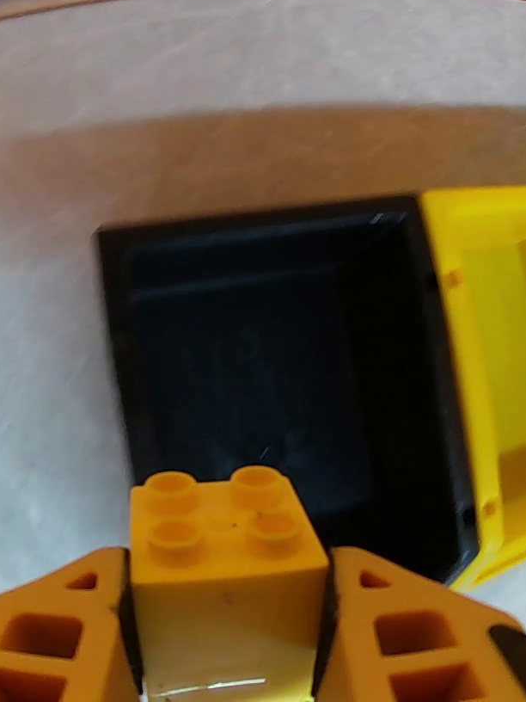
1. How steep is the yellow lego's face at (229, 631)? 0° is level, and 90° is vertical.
19 degrees
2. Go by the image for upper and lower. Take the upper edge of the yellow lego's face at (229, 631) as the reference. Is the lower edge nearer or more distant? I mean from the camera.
More distant
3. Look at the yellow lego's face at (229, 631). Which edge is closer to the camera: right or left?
The left edge
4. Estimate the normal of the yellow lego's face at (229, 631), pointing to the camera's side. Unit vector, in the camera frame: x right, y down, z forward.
(0.17, 0.23, -0.96)
